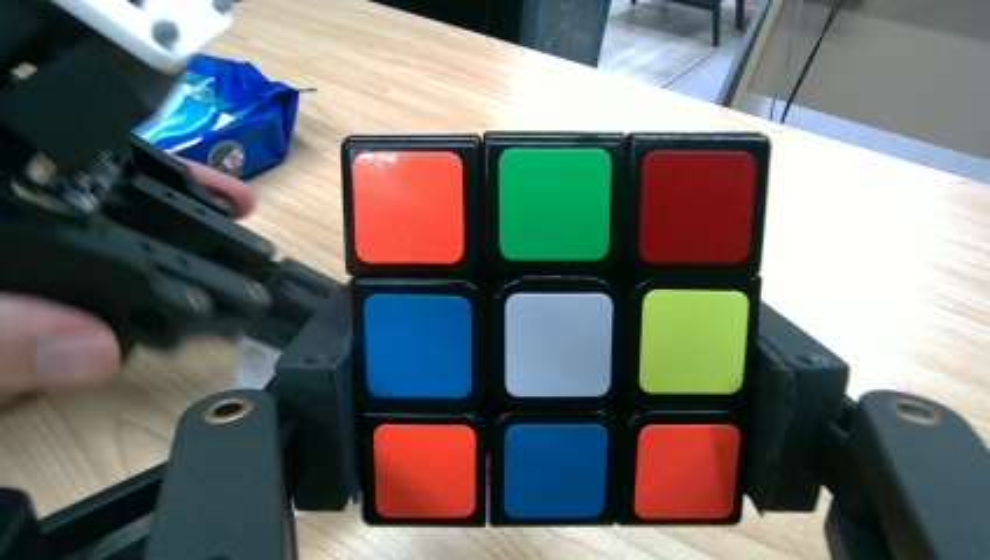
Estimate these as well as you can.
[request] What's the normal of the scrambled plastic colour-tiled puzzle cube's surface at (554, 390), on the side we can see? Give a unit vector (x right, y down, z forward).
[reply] x=-0.01, y=0.16, z=-0.99
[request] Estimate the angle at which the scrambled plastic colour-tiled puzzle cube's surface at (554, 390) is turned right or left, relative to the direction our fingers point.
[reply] left by 1°
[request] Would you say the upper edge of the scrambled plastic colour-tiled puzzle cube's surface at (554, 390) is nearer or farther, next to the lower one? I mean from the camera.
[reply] nearer
